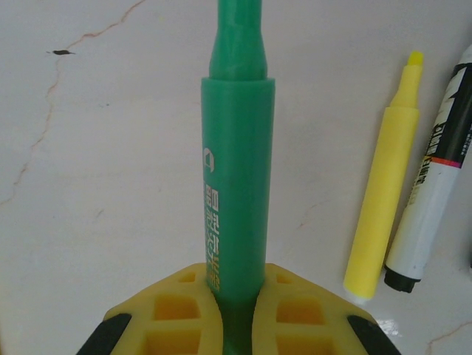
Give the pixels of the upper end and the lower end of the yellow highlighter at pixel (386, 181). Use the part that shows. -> (417, 52) and (355, 300)
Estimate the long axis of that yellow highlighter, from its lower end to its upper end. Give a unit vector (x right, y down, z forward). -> [0.18, -0.98, -0.12]
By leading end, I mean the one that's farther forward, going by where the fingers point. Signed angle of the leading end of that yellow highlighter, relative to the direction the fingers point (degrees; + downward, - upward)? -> -70
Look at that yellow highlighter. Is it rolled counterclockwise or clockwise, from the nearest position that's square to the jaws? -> clockwise
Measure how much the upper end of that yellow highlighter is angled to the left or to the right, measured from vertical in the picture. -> 14° to the right
